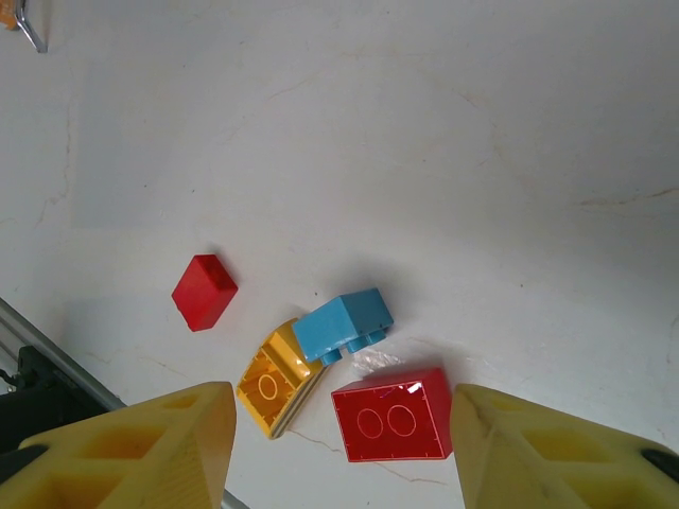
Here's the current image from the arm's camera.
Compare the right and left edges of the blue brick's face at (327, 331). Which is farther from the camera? The left edge
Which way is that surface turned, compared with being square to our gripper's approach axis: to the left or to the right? To the left
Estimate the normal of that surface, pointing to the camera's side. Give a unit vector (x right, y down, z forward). (-0.57, 0.03, -0.82)
